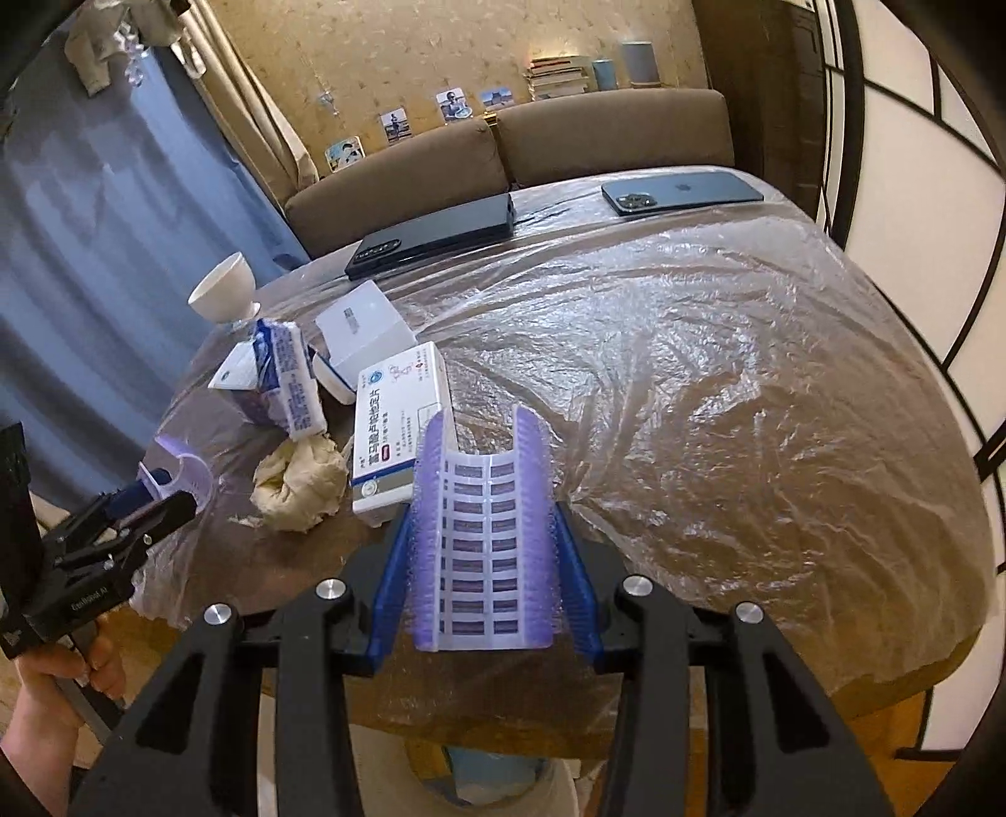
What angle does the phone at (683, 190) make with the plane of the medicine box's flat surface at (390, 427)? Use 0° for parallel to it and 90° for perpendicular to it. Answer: 4 degrees
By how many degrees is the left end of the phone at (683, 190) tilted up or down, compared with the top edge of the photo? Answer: down by 6 degrees
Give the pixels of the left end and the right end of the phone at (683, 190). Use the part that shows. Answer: (604, 202) and (762, 185)
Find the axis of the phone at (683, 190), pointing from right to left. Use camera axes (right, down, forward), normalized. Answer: [-0.96, 0.27, 0.09]
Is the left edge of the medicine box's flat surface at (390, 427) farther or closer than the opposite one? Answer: farther
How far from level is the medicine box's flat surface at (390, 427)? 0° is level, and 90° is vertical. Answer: 2 degrees
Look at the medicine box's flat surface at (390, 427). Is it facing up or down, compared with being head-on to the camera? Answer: up
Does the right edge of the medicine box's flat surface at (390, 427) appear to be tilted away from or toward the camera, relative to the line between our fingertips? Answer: toward the camera
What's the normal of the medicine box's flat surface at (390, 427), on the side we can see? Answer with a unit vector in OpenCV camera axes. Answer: [-0.29, -0.56, -0.77]
